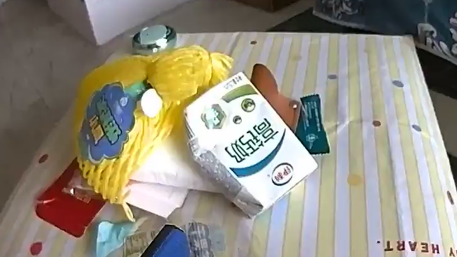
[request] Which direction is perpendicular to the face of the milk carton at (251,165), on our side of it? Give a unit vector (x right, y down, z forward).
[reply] [0.01, -0.54, -0.84]
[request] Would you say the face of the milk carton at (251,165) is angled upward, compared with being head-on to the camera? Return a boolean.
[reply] True
